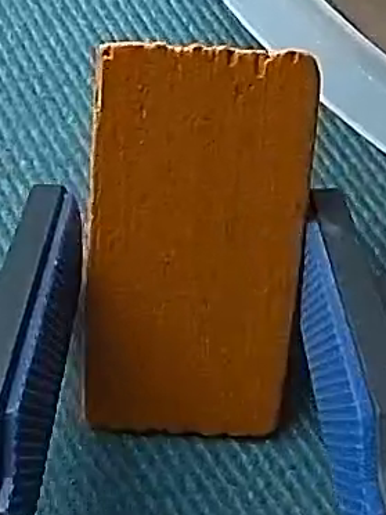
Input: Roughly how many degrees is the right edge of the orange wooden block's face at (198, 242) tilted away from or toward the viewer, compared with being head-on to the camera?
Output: 2 degrees away
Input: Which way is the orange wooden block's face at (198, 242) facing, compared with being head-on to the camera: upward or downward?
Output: down
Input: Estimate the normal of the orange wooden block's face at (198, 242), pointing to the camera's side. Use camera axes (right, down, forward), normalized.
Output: [0.02, 0.37, -0.93]
